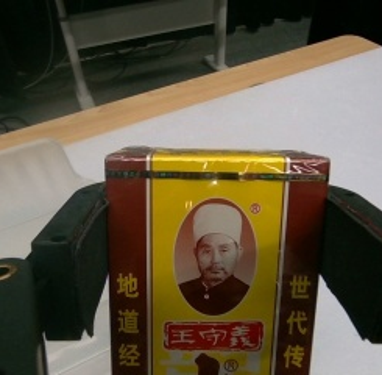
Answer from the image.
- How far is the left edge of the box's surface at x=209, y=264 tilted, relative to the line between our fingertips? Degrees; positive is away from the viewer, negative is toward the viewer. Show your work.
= Normal (right, down, forward): x=0.02, y=0.13, z=-0.99
Line between the fingertips: x=1.00, y=0.00, z=0.03
Result: 1
